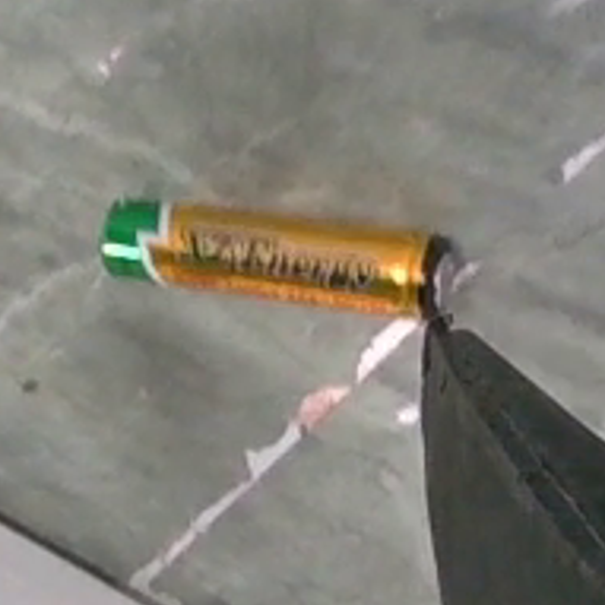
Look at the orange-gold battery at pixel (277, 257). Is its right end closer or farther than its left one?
Closer
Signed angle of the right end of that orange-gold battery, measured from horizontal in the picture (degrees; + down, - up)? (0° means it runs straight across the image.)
7
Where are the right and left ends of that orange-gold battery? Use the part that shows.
(452, 279) and (103, 235)
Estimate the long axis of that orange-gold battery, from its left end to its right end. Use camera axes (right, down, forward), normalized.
(0.93, 0.13, -0.35)
